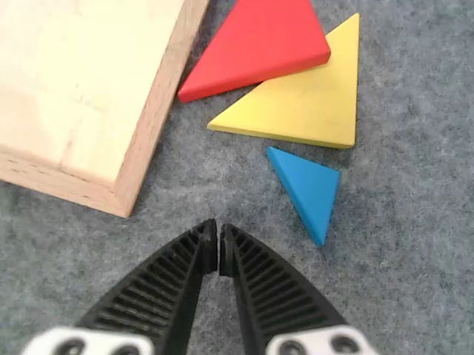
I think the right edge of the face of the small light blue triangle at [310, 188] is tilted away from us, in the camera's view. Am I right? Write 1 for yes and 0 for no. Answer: 1
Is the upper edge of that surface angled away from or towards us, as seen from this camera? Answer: Away from us.
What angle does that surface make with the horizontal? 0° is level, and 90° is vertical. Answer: 5 degrees.
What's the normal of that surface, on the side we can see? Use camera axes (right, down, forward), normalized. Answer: x=0.20, y=-0.21, z=-0.96
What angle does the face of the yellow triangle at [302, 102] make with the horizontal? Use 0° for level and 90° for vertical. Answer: 3 degrees.
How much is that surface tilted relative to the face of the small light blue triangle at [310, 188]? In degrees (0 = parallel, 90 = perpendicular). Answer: 4 degrees.
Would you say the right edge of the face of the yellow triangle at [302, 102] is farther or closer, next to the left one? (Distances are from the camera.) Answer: Farther.
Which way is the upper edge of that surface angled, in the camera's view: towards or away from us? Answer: Away from us.
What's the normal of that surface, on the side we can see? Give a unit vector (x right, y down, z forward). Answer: x=0.18, y=-0.15, z=-0.97
